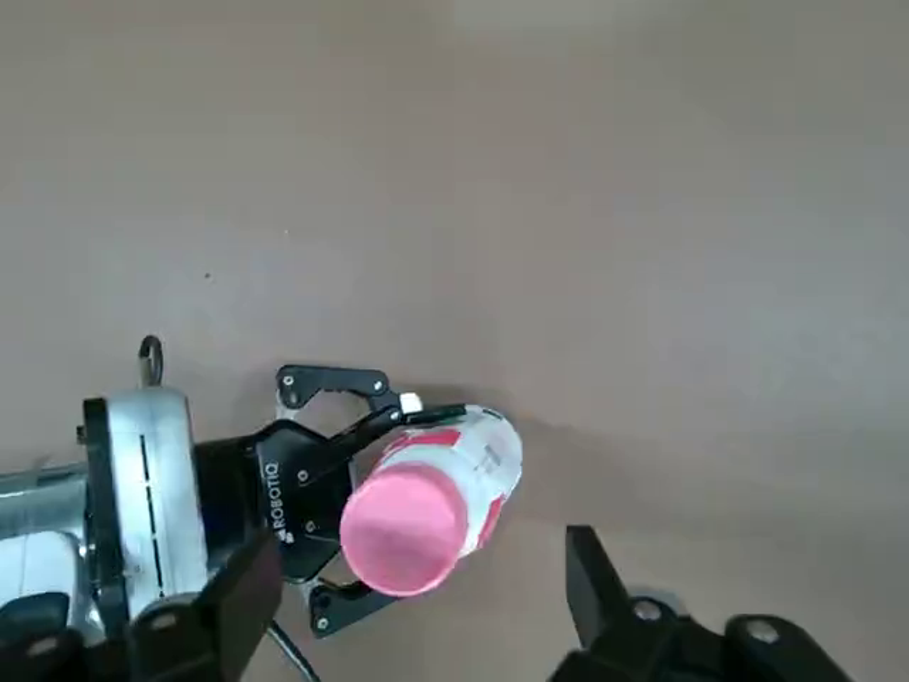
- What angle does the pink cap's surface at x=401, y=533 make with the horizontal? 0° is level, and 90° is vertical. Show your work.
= Normal (right, down, forward): (-0.13, -0.07, -0.99)
Up: (-0.15, -0.04, -0.99)
Result: 2°
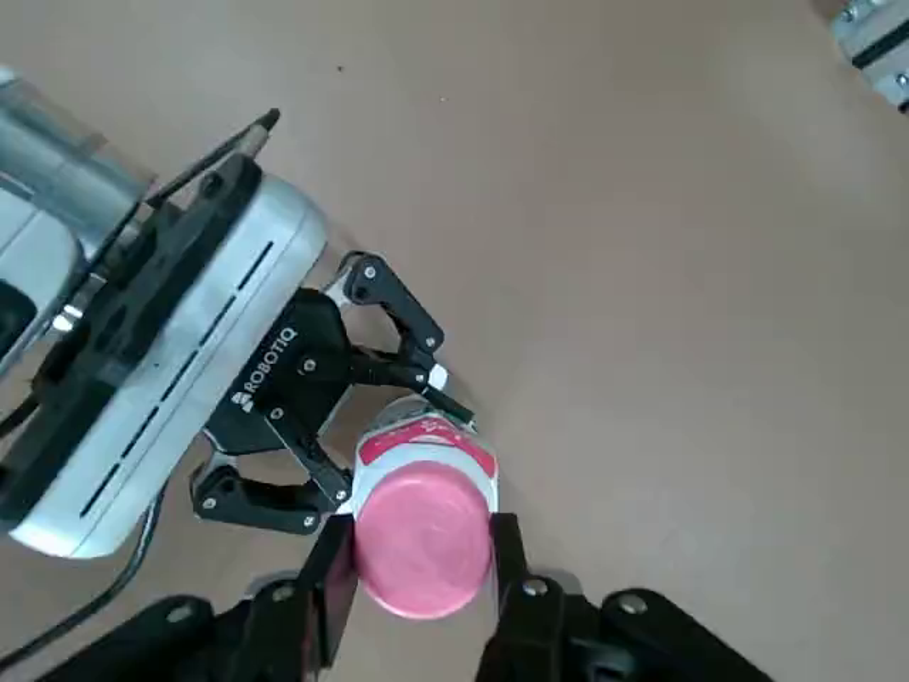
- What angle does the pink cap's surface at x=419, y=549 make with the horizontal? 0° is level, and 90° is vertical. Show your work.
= Normal (right, down, forward): (-0.01, -0.13, -0.99)
Up: (0.05, -0.03, -1.00)
Result: 7°
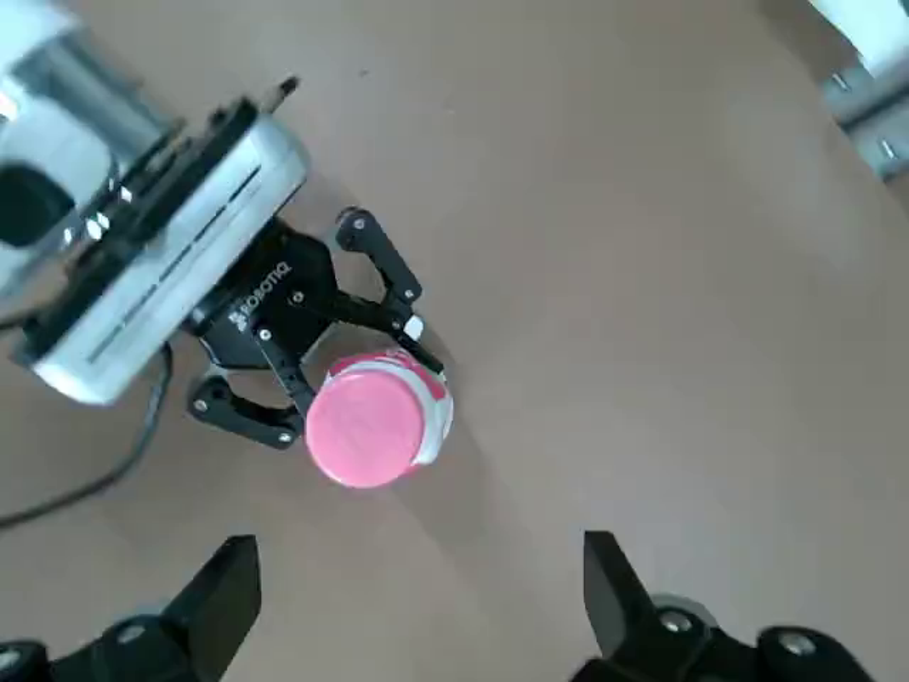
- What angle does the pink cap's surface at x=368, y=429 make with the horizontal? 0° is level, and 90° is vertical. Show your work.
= Normal (right, down, forward): (0.03, -0.01, -1.00)
Up: (0.00, -0.03, -1.00)
Result: 2°
